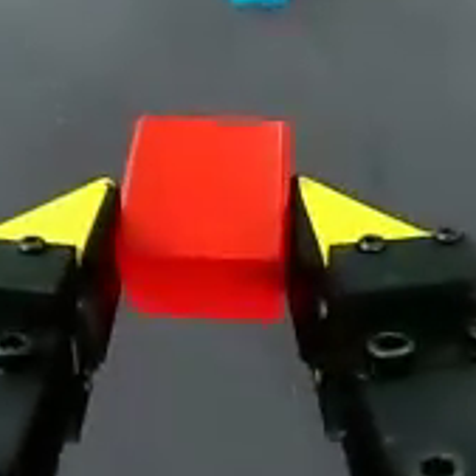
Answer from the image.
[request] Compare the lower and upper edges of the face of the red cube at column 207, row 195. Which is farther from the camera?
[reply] the upper edge
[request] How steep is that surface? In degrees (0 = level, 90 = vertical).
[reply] 3°
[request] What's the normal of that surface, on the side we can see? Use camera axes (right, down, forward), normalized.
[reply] x=0.07, y=-0.54, z=-0.84
